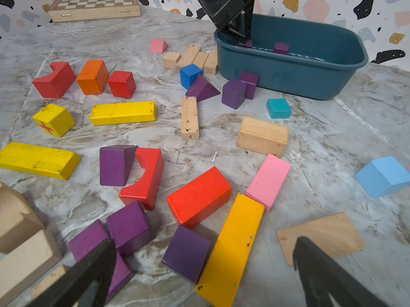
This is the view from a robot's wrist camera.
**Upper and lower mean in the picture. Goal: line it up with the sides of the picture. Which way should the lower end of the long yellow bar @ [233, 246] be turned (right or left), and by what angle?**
Turn it right by 19°.

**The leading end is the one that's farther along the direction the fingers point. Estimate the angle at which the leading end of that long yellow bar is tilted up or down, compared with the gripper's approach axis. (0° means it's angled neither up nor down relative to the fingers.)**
Up by 23°.

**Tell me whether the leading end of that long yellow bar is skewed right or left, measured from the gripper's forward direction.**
Right.

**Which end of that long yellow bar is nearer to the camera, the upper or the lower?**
Lower.

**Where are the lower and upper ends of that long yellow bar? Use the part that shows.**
[213, 305] and [250, 198]

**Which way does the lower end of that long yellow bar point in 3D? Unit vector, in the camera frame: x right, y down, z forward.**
x=-0.45, y=0.71, z=-0.54

